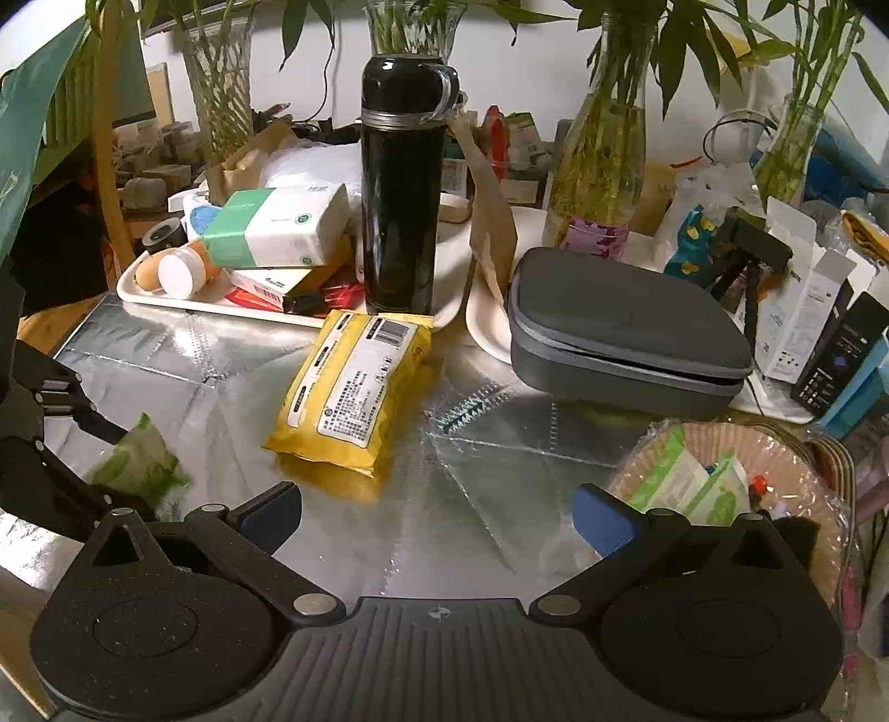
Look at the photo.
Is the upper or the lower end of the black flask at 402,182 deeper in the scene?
Lower
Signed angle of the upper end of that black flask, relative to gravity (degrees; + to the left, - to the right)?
-2
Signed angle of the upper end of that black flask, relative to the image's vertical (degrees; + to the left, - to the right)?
-3
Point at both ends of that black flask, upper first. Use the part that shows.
410,55 and 397,313
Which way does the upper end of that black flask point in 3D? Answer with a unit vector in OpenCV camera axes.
[0.10, -0.66, -0.75]
